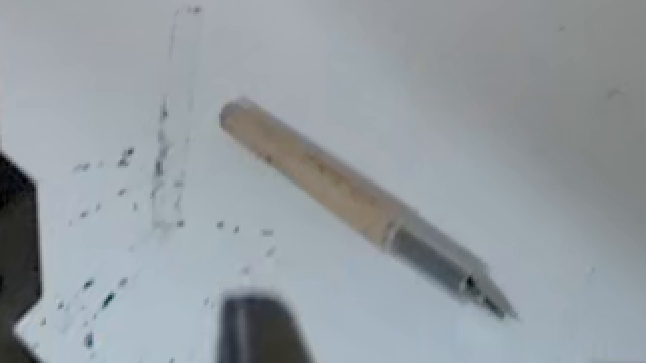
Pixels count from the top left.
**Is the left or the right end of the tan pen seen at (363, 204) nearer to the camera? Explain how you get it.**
Ends: left (223, 107); right (515, 309)
Axis, right to left (right, down, forward): (-0.72, -0.43, 0.55)
Result: the right end

